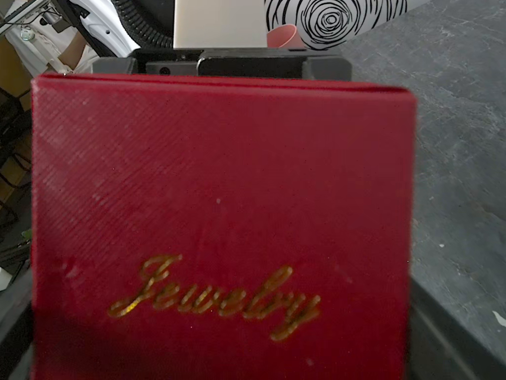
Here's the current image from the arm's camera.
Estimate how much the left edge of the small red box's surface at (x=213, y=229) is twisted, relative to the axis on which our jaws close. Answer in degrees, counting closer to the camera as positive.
0
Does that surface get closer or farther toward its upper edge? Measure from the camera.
closer
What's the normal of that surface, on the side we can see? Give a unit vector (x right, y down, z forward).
(0.11, 0.31, -0.95)
